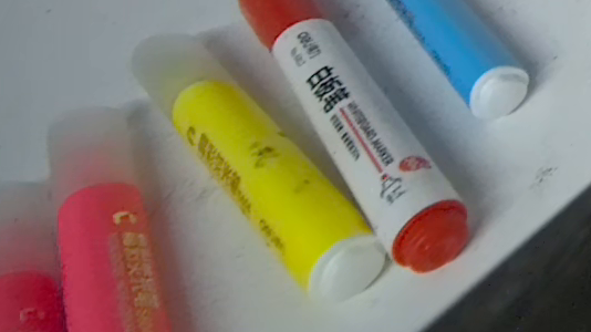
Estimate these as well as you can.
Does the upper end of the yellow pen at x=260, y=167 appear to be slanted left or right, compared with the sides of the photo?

Left.

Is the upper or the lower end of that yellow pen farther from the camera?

Upper.

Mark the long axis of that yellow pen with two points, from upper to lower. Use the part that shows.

x=151, y=37 and x=362, y=290

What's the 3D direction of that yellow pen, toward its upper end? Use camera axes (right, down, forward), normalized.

(-0.38, -0.49, 0.79)

